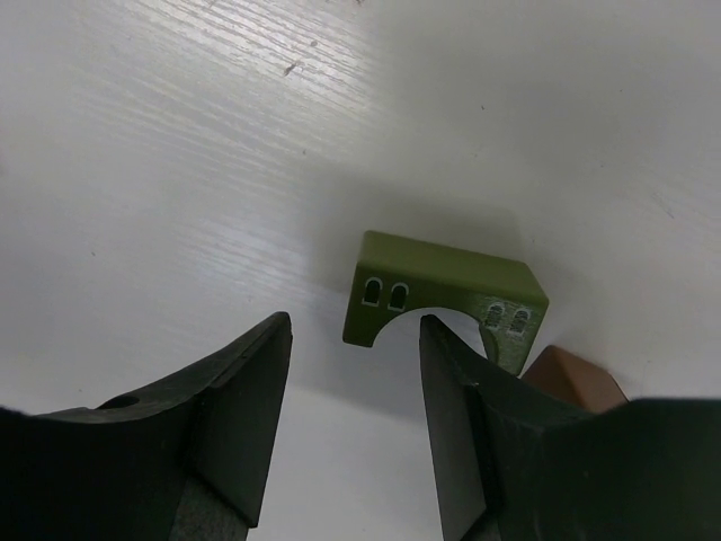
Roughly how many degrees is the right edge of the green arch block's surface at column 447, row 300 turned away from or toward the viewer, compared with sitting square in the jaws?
3° toward the viewer
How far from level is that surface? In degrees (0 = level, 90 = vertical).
2°
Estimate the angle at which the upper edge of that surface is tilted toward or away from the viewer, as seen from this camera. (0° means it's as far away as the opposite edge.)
26° toward the viewer
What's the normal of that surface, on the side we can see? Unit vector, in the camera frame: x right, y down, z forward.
x=-0.09, y=0.37, z=-0.92
